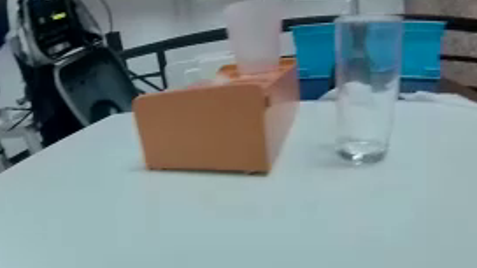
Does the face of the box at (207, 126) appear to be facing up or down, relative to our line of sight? down
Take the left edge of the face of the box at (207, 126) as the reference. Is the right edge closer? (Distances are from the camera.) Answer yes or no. yes
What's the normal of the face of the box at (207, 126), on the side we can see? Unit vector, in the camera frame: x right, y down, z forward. (-0.32, 0.29, -0.90)
